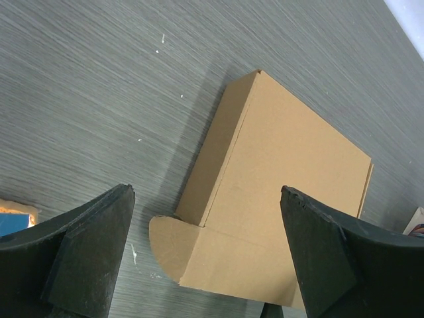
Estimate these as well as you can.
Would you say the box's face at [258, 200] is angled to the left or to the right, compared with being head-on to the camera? Right.
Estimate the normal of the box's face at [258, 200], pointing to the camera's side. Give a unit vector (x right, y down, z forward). (0.50, 0.01, -0.87)
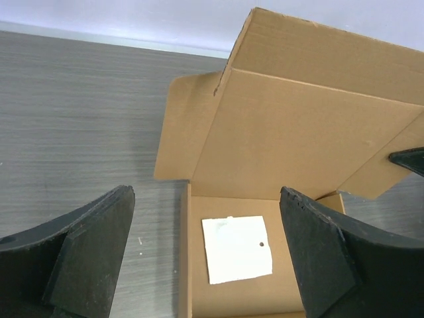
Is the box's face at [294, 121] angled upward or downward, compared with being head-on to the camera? Down.
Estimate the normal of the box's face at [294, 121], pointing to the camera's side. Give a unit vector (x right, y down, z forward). (0.06, 0.81, -0.59)
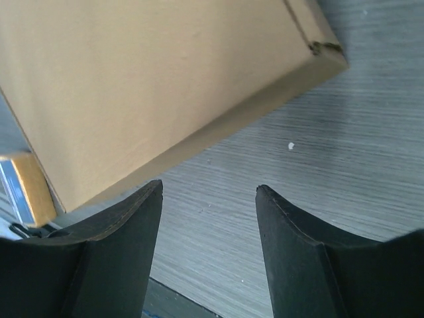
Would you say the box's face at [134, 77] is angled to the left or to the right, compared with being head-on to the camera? Left.
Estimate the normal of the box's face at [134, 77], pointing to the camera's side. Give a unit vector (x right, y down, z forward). (-0.53, 0.29, -0.80)
